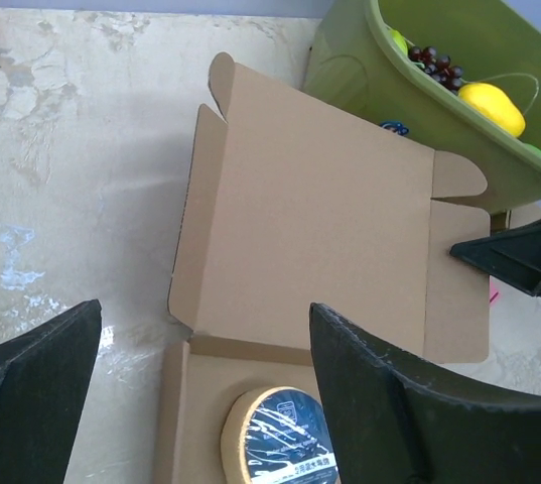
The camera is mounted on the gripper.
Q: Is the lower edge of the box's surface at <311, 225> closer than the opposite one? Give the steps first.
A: Normal (right, down, forward): (0.50, -0.13, -0.86)
Result: Yes.
